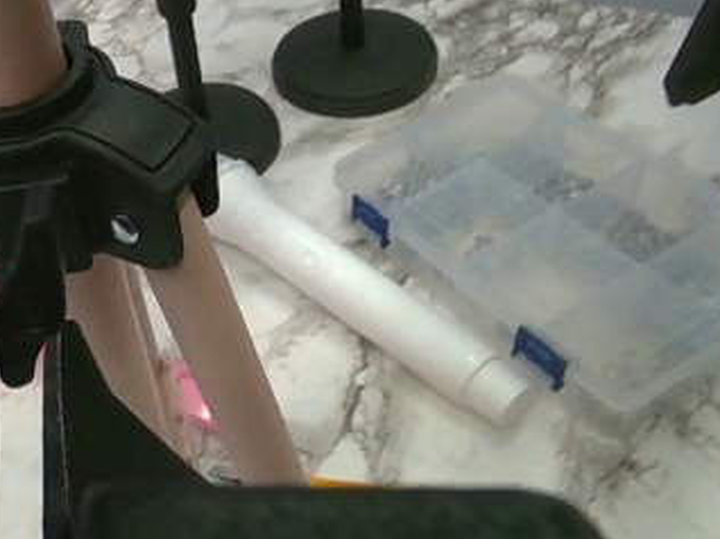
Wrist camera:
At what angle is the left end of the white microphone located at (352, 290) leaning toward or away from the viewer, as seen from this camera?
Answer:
away from the viewer by 24 degrees
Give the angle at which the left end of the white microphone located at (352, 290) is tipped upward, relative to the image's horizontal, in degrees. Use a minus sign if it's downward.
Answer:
36
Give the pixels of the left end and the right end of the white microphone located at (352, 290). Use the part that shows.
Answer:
(202, 181) and (520, 411)
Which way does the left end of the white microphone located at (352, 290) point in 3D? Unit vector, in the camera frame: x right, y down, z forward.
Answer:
(-0.74, -0.54, 0.39)
